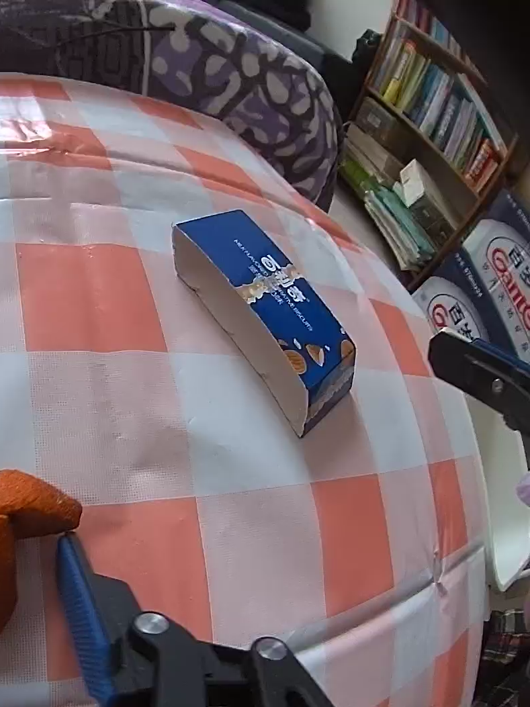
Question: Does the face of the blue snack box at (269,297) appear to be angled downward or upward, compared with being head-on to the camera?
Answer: Up.

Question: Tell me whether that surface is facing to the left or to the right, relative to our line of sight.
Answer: Right.

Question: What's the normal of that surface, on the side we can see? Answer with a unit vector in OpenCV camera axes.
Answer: (0.56, -0.52, -0.65)

